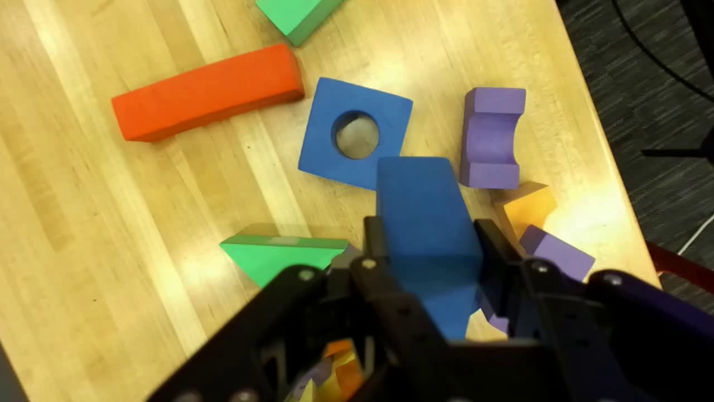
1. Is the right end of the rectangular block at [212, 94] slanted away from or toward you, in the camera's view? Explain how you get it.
Ends: right [298, 66]; left [118, 125]
Axis, left to right (right, down, forward): x=0.95, y=-0.27, z=-0.12
Result: Toward me
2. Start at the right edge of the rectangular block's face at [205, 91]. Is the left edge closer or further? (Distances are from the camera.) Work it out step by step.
Normal (right, down, forward): x=-0.08, y=0.11, z=-0.99
Result: Further
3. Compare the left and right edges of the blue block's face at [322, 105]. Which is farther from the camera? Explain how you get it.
Normal (right, down, forward): x=-0.07, y=0.12, z=-0.99
Result: The left edge
